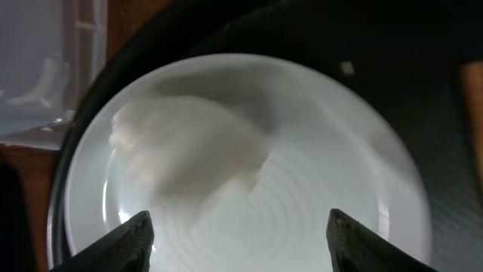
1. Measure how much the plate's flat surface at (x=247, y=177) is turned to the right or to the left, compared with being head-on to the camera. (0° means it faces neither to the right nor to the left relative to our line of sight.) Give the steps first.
Normal (right, down, forward): [-0.13, 0.24, -0.96]
Result: Left by 7 degrees
